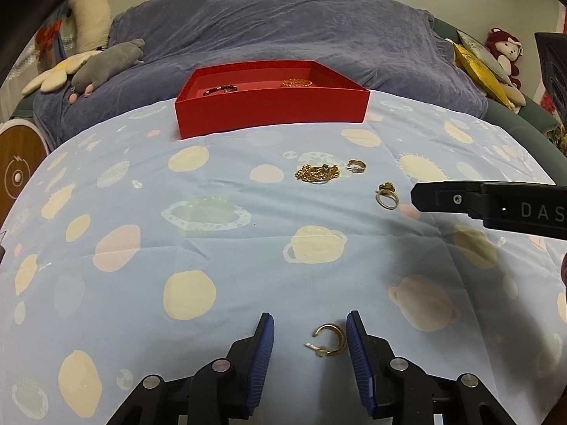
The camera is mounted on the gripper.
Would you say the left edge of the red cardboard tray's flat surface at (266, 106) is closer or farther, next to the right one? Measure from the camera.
closer
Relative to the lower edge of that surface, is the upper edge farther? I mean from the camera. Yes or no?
no
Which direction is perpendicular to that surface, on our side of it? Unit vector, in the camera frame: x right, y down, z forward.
[0.23, 0.70, -0.67]
